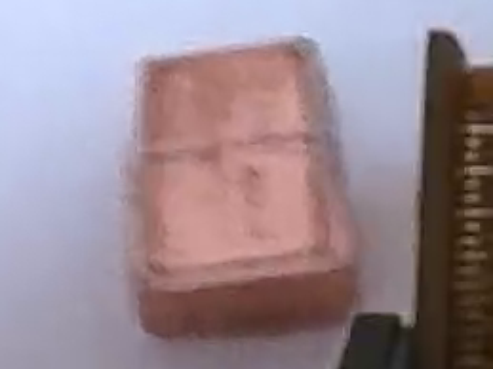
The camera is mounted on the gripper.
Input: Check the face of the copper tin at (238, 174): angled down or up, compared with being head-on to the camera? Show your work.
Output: Normal (right, down, forward): (-0.14, -0.70, -0.70)
Result: Up.
